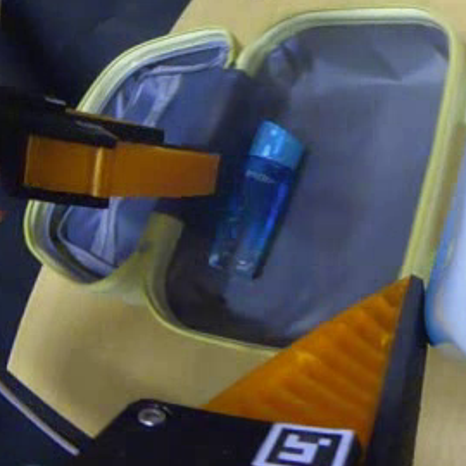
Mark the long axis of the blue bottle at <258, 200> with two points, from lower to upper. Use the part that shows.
<231, 273> and <288, 127>
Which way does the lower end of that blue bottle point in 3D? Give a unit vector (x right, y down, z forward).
x=-0.34, y=0.94, z=-0.04
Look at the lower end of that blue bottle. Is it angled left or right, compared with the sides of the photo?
Left.
